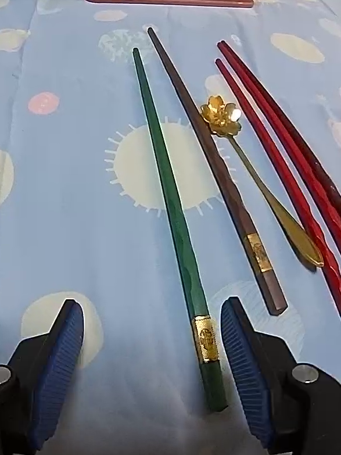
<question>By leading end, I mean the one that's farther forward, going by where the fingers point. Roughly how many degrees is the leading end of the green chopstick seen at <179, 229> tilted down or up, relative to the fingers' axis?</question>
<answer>42 deg up.</answer>
